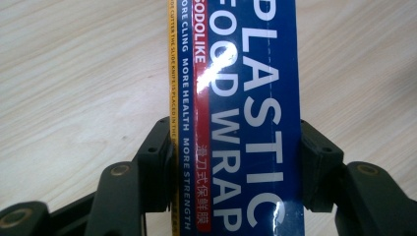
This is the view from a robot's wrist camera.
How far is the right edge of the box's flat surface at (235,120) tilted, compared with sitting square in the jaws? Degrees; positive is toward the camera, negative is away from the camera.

-7

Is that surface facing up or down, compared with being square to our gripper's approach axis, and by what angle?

22 deg up

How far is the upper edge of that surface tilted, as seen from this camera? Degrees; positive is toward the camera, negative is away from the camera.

-4

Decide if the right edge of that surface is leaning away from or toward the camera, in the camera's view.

away from the camera

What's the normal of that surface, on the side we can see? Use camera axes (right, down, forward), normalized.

x=0.12, y=-0.08, z=-0.99

